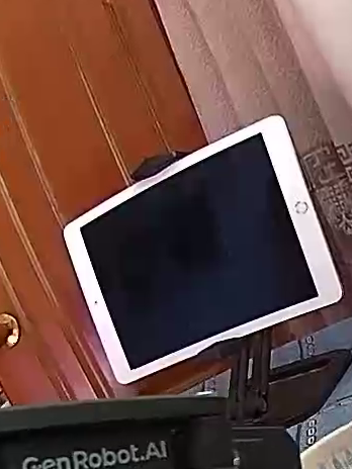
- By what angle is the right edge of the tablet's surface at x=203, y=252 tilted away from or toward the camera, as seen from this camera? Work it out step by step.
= Normal (right, down, forward): x=-0.48, y=0.04, z=-0.88
Result: toward by 26 deg
